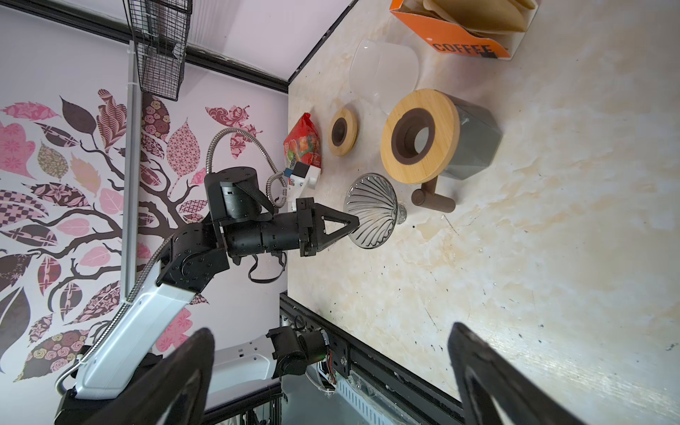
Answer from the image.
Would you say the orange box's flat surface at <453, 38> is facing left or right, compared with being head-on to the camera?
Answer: left
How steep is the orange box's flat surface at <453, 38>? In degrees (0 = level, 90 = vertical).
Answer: 87°
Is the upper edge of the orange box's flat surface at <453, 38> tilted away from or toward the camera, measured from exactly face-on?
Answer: toward
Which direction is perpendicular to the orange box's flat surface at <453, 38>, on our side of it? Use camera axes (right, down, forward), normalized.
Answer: (-0.36, 0.86, 0.37)
